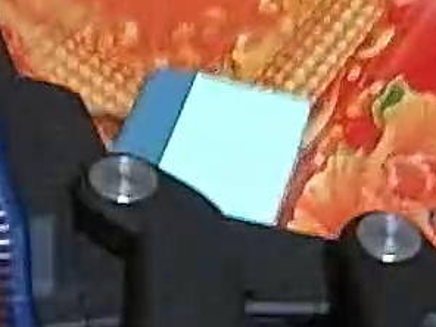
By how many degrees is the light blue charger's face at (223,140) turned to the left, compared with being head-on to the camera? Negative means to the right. -5
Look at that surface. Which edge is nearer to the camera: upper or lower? The lower edge
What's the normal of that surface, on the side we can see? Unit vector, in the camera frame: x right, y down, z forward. x=0.07, y=-0.55, z=-0.83
